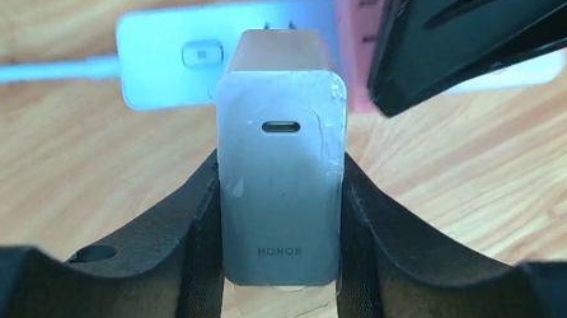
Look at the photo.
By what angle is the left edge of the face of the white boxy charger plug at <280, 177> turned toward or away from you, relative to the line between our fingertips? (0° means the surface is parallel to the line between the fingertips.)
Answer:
toward by 1 degree
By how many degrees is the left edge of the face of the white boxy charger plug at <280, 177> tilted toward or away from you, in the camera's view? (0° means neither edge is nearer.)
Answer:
0 degrees
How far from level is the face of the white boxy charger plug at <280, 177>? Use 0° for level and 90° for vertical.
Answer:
15 degrees
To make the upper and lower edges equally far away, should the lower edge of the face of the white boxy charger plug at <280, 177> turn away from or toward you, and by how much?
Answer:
turn it toward me by 24 degrees
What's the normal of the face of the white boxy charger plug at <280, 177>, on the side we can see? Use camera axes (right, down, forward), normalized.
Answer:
(0.01, 0.38, -0.93)
